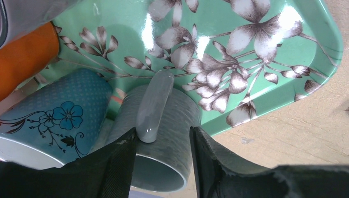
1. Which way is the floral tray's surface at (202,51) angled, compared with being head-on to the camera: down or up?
down
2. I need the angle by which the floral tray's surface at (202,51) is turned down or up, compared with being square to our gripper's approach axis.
3 deg up
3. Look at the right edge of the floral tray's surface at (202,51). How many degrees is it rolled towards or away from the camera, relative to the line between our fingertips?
11 deg towards the camera
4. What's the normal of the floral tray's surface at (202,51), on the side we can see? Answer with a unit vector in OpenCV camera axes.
[-0.20, 0.68, -0.70]
